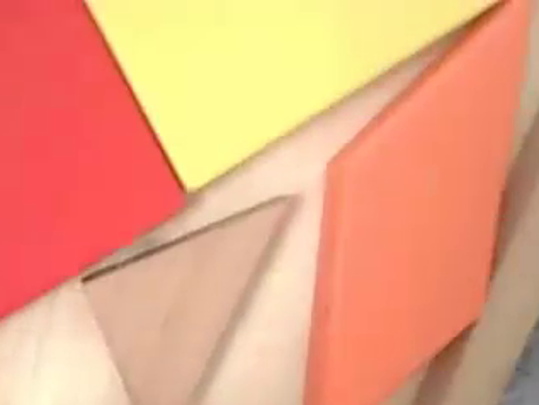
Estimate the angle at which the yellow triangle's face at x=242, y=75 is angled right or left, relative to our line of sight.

right by 15°

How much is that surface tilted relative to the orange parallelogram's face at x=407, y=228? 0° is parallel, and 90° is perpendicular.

2°

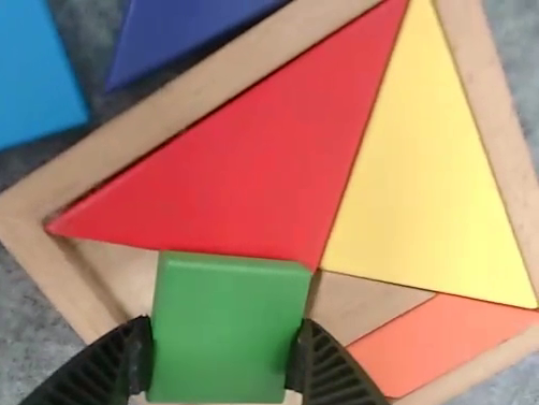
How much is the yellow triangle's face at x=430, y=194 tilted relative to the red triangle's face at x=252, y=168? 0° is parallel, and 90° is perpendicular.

0°

